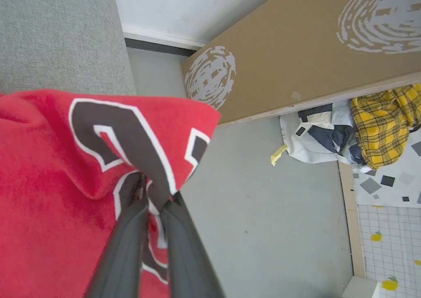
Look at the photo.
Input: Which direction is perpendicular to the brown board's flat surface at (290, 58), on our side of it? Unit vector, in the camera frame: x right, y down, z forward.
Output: (-0.64, 0.14, -0.75)
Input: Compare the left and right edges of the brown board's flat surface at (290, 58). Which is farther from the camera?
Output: the left edge
